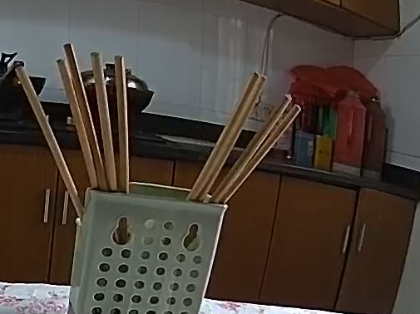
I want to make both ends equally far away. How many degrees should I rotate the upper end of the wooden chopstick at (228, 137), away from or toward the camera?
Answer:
turn it away from the camera by 6 degrees
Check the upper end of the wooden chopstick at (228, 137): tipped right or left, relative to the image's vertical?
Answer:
right
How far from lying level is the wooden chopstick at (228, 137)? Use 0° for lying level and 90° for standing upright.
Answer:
68 degrees
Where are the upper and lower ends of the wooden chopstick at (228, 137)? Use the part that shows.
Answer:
(260, 74) and (193, 201)
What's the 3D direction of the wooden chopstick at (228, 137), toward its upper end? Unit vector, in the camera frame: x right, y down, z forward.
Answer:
(0.50, -0.86, -0.14)
